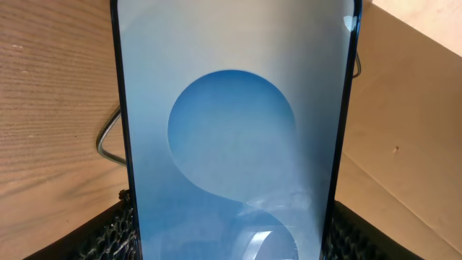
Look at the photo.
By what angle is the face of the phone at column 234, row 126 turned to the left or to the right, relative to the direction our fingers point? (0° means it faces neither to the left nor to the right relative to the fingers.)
0°
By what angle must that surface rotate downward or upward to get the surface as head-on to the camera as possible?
turn it upward by 12°
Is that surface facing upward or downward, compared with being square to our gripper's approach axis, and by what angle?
upward by 14°
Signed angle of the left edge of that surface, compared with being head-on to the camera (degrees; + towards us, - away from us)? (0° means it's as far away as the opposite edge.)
1
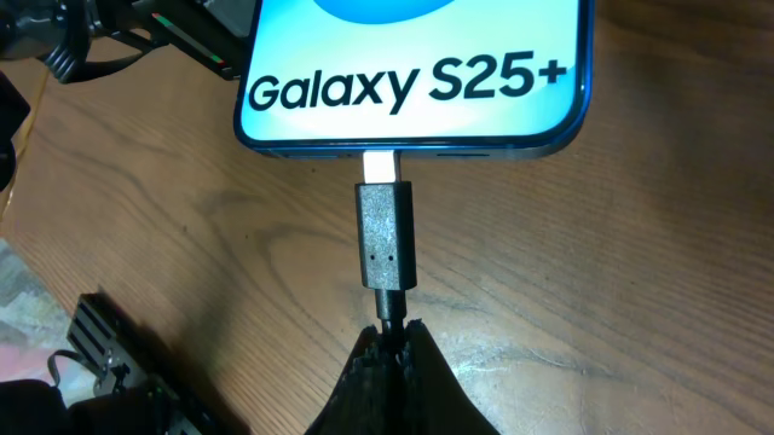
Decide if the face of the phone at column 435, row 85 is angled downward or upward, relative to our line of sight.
upward
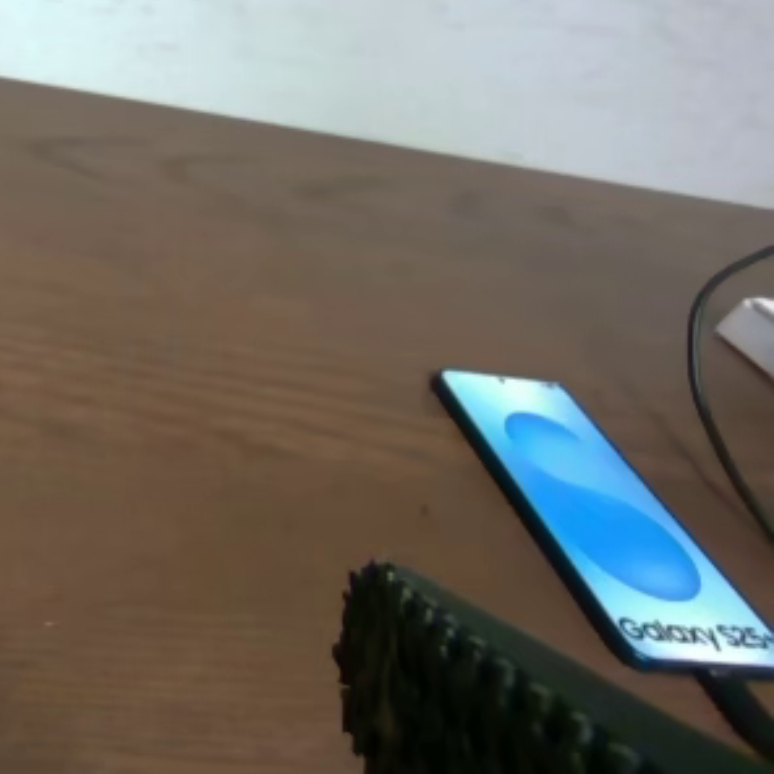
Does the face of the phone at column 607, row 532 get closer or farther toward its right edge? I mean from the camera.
farther
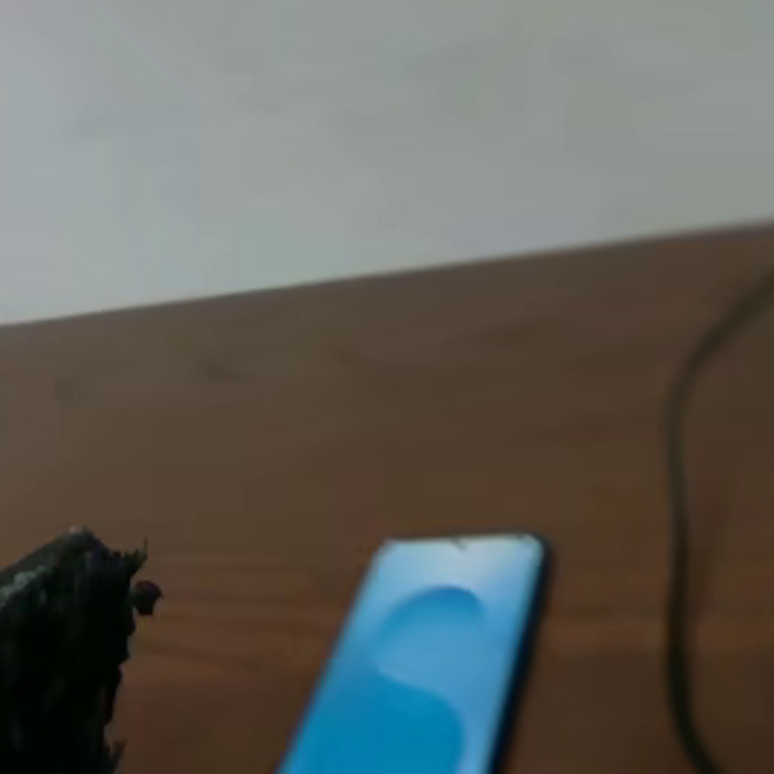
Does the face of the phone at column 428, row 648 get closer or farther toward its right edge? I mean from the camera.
closer
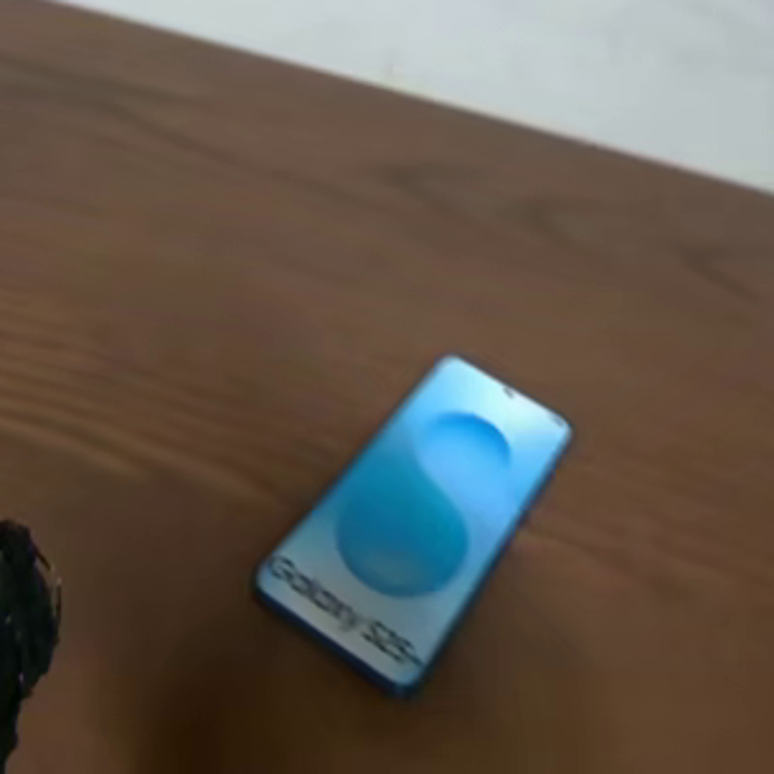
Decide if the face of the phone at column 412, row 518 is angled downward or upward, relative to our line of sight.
upward
